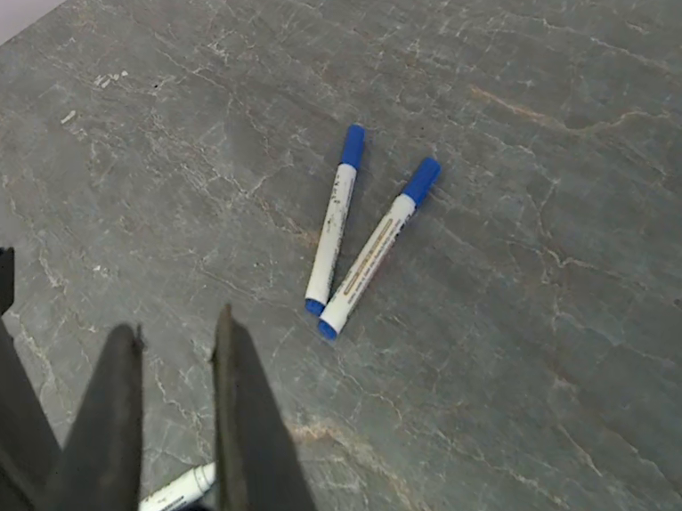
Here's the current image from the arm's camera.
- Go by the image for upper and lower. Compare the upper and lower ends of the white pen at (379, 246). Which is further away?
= upper
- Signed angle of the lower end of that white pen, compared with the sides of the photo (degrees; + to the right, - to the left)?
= -33
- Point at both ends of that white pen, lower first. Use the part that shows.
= (321, 334) and (435, 159)
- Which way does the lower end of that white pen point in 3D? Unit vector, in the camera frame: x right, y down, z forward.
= (-0.58, 0.76, -0.30)
